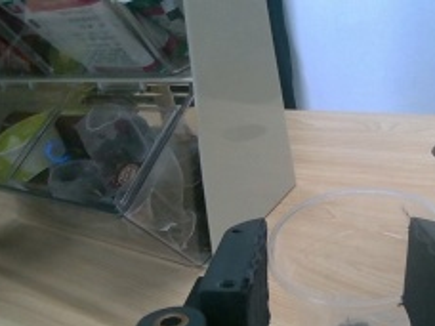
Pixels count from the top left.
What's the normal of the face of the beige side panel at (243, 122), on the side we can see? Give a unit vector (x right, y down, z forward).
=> [0.77, 0.08, -0.63]
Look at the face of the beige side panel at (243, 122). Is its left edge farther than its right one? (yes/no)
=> No
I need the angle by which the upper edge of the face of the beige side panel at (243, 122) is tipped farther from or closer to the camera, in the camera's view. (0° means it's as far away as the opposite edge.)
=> 4° closer to the camera
